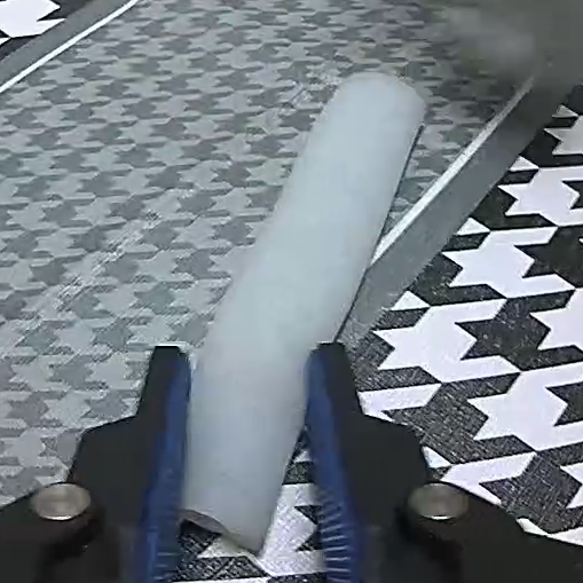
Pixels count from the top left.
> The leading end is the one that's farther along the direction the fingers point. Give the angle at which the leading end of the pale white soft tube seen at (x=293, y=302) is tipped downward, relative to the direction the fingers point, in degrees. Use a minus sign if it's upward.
-37
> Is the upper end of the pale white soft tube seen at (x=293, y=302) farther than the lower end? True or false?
True
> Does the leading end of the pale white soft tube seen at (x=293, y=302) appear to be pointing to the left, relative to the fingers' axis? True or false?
False
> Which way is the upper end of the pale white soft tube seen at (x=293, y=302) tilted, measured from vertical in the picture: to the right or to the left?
Right
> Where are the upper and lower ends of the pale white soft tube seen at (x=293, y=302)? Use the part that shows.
(x=390, y=75) and (x=190, y=525)
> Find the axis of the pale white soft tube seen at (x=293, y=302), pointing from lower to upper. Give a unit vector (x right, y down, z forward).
x=0.36, y=-0.80, z=0.48
